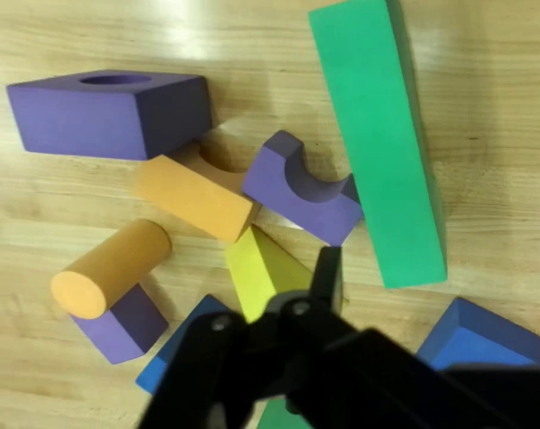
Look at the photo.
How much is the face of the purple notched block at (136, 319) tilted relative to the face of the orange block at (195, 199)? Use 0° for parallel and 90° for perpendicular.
89 degrees
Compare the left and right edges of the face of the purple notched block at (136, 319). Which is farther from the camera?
right
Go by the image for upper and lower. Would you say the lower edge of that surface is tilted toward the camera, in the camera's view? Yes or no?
yes
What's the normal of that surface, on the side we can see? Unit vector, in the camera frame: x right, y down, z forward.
x=0.81, y=-0.33, z=-0.48
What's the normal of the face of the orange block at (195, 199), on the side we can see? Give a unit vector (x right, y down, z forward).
x=-0.37, y=0.39, z=-0.85
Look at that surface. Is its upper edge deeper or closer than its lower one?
closer
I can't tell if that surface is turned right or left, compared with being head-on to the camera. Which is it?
left
